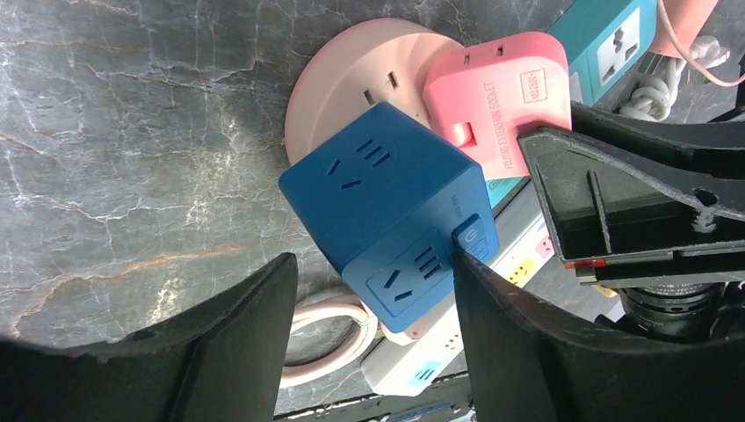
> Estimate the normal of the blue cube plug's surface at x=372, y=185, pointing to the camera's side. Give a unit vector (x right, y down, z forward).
x=-0.26, y=-0.54, z=-0.80
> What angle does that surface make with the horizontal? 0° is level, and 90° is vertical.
83°
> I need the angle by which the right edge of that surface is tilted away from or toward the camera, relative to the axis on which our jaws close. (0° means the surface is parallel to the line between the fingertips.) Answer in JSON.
{"direction": "toward", "degrees": 14}
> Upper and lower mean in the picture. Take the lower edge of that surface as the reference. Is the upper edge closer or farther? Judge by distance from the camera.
Farther
